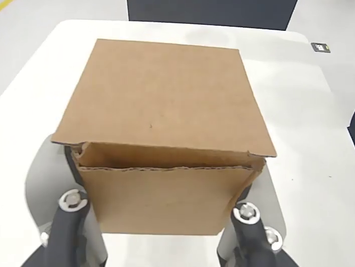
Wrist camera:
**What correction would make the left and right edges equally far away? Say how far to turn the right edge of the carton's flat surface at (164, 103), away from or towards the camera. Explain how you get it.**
Normal (right, down, forward): x=0.11, y=-0.67, z=-0.73
Result: turn it 6° towards the camera

